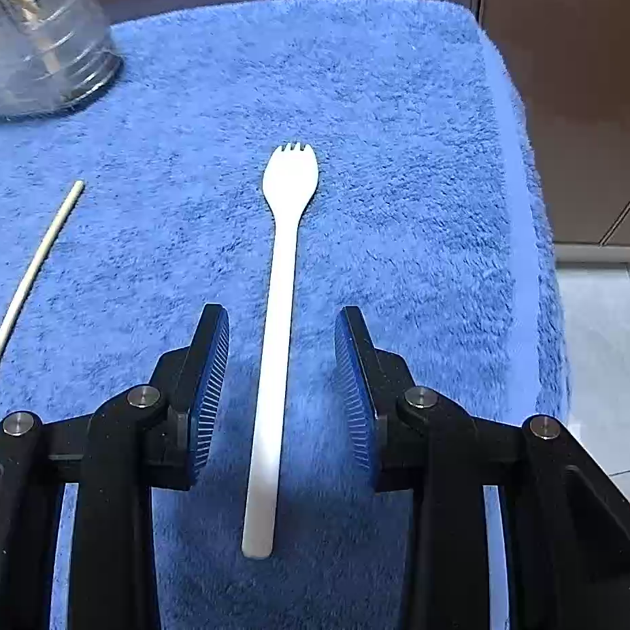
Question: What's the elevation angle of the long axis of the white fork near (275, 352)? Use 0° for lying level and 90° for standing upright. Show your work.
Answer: Ends: upper (292, 141); lower (258, 559)
Axis, lower to upper (right, down, forward): (0.03, -0.93, 0.36)
Up: (-0.09, -0.35, -0.93)
Result: 1 degree

